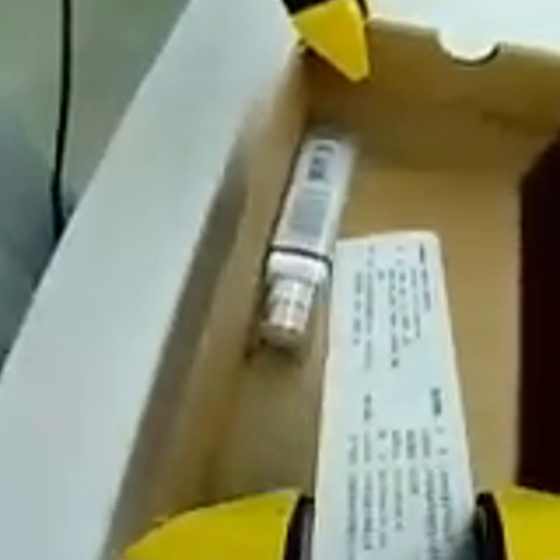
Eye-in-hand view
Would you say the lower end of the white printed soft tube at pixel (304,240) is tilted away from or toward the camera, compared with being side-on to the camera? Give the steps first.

Ends: lower (275,348); upper (334,133)
Axis, upper to lower (right, down, forward): (-0.24, 0.85, -0.48)
Result: toward

